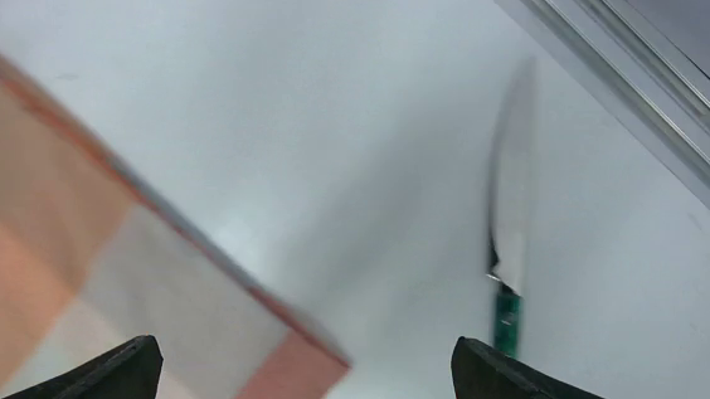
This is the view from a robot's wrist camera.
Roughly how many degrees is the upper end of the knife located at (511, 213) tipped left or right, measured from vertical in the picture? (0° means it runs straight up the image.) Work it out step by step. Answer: Ends: upper (518, 61); lower (503, 355)
Result: Right by 3 degrees.
